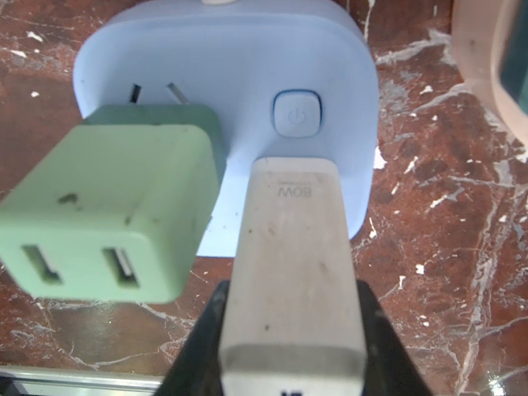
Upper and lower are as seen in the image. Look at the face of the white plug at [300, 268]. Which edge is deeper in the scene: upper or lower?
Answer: the upper edge
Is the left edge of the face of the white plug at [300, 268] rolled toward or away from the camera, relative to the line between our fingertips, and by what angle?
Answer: 3 degrees toward the camera
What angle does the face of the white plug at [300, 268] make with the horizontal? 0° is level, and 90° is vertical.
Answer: 89 degrees
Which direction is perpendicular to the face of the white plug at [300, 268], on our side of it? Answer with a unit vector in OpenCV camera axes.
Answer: [0.01, -0.69, -0.72]
